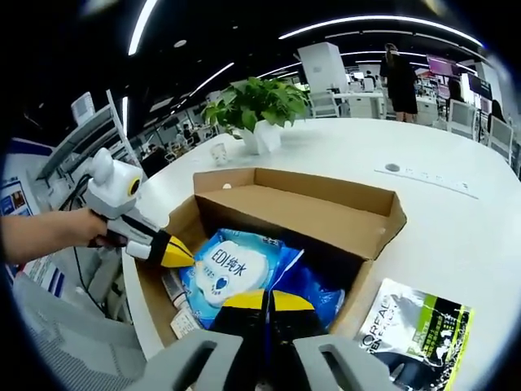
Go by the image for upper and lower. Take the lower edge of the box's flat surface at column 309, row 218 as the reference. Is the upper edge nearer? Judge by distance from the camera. No.
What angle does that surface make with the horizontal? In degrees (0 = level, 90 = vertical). 28°.
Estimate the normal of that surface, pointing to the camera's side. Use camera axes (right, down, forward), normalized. (0.04, -0.98, -0.21)
